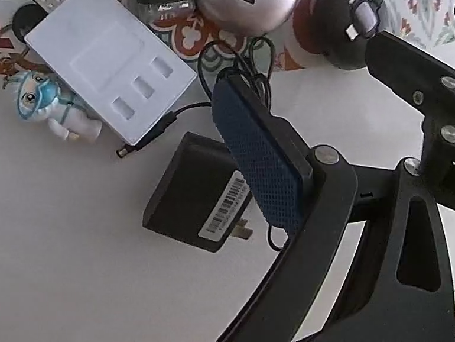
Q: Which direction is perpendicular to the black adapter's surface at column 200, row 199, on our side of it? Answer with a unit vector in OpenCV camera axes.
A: [0.16, 0.30, -0.94]
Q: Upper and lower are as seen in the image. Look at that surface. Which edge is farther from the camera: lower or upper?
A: The lower edge
